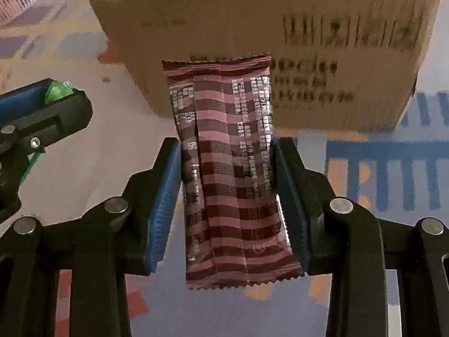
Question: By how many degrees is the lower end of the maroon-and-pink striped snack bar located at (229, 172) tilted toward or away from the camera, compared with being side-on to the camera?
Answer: 1° away from the camera

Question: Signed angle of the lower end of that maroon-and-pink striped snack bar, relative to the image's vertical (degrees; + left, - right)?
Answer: -6

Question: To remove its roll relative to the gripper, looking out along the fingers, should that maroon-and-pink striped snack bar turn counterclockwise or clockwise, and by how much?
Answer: turn it 7° clockwise

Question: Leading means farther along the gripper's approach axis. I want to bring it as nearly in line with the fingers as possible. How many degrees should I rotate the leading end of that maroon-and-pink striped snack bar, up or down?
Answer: turn it 56° down

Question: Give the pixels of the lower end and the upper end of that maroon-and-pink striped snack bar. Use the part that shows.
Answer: (241, 287) and (218, 55)

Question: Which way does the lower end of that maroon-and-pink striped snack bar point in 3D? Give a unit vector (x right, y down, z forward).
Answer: x=0.09, y=1.00, z=0.00

